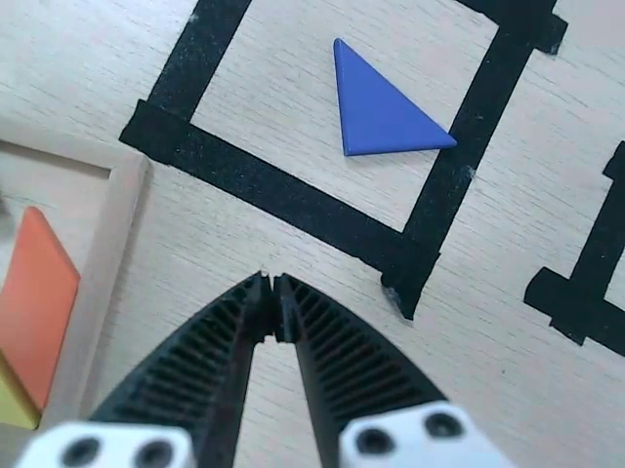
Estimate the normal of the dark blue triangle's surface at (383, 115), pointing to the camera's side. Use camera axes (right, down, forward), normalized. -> x=0.11, y=0.00, z=-0.99
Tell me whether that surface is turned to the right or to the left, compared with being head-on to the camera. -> Right
